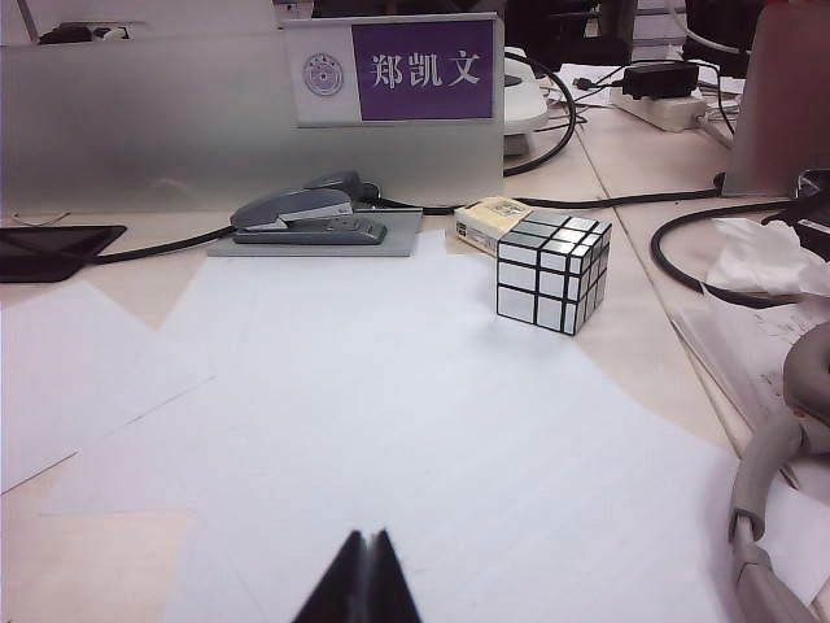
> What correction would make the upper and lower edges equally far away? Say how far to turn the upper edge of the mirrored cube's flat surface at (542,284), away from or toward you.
turn it 29° away from me
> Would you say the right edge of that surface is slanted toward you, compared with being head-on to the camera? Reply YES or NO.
YES
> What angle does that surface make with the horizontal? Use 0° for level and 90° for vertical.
90°
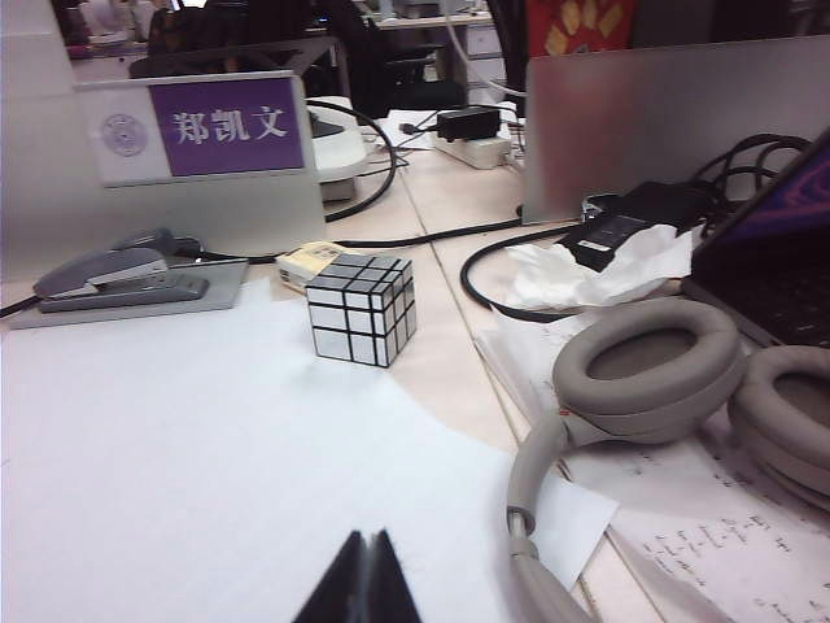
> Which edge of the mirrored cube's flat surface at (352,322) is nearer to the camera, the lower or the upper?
the upper edge
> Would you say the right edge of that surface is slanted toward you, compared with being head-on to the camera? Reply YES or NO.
YES
